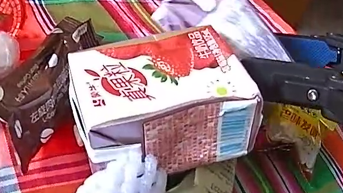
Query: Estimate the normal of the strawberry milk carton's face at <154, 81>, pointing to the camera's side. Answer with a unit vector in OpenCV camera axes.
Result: [0.05, -0.74, -0.67]
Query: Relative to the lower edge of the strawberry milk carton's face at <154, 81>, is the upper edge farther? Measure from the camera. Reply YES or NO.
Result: YES
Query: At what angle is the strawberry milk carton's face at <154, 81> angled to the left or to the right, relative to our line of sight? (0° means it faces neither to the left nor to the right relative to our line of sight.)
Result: 1° right.
